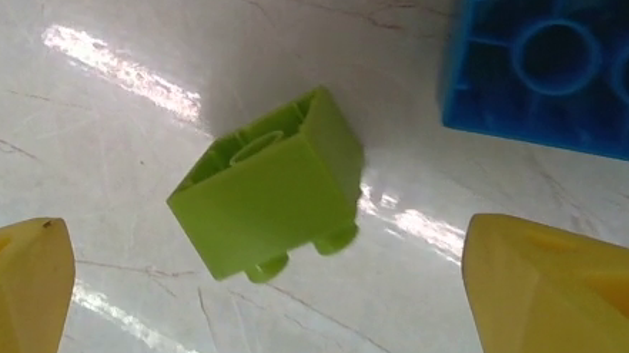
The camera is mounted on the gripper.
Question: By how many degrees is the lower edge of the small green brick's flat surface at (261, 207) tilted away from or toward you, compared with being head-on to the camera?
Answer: Away from me by 29°.

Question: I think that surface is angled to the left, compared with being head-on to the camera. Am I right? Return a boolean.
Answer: True

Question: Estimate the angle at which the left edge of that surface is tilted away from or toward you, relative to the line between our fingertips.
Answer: Away from me by 11°.

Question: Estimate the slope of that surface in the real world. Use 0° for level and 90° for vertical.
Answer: 2°.

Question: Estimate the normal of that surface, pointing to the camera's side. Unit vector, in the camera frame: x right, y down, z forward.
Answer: (-0.11, 0.43, -0.90)

